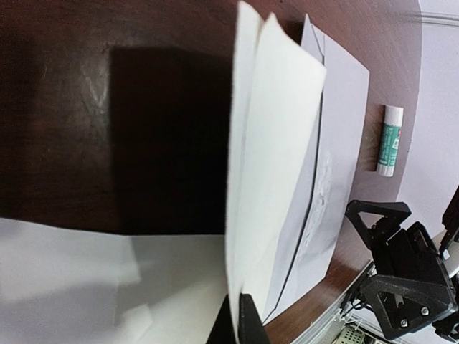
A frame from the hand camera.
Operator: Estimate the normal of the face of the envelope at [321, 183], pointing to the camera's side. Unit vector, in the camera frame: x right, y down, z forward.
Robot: x=0.66, y=0.26, z=-0.71
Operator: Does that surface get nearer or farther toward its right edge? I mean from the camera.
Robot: Farther
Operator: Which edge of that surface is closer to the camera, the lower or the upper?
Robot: The upper edge
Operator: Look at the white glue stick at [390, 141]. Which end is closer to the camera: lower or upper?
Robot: The upper end
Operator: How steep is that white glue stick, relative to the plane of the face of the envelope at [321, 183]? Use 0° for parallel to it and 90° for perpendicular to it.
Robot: 0°
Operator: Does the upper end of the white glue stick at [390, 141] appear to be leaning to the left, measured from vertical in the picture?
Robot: No
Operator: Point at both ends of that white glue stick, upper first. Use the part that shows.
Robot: [394, 106] and [384, 175]
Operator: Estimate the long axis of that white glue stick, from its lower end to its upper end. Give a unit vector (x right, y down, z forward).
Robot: x=-0.02, y=-0.94, z=-0.35
